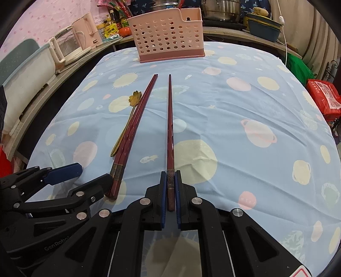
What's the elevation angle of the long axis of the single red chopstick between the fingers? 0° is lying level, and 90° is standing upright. 3°
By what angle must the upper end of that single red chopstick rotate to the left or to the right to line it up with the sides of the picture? turn it right by 1°
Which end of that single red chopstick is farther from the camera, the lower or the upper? upper
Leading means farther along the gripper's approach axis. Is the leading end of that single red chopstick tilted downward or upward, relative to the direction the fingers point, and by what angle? up by 39°
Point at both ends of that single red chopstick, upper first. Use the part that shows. <169, 74> and <171, 211>
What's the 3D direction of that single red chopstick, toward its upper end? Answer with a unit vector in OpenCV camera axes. [-0.01, -0.79, 0.62]
